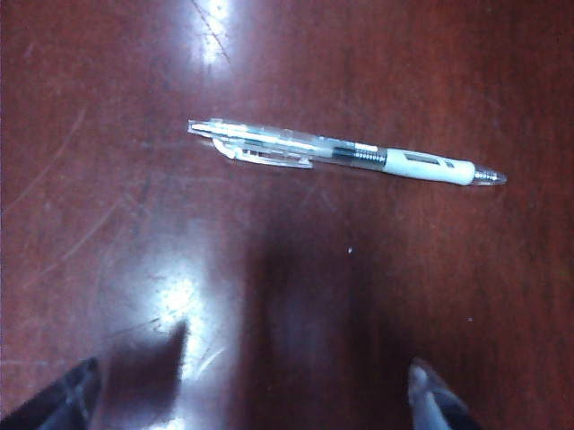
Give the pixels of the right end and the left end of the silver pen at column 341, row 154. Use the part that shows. column 506, row 176 and column 187, row 133
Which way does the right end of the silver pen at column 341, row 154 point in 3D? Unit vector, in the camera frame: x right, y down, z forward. x=0.99, y=0.13, z=0.03
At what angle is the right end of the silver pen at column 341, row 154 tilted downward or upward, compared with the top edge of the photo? Downward by 8°.
